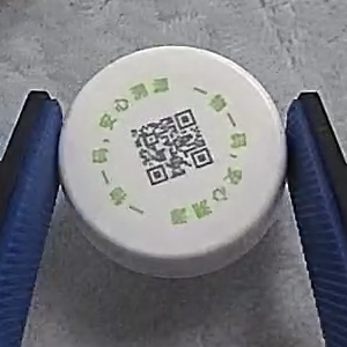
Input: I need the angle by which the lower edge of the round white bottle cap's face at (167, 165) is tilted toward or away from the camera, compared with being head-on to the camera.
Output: Toward by 15 degrees.
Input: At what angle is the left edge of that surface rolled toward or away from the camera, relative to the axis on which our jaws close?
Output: Away by 3 degrees.
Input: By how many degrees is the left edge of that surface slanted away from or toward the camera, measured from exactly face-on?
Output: Away by 3 degrees.
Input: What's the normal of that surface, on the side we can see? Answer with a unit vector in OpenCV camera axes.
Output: (-0.05, -0.25, -0.97)
